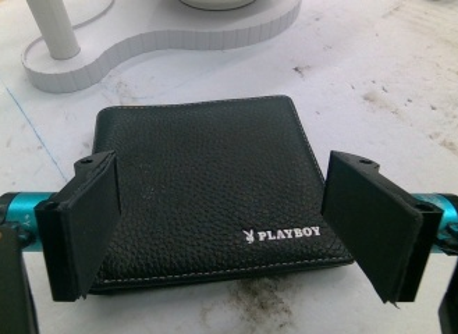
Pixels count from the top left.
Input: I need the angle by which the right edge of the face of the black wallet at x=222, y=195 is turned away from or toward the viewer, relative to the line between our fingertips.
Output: 1° toward the viewer.
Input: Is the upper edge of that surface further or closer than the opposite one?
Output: Further.
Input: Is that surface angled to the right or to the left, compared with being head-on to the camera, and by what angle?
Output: 4° to the right.
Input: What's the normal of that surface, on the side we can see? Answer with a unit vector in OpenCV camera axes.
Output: x=0.08, y=-0.55, z=-0.83
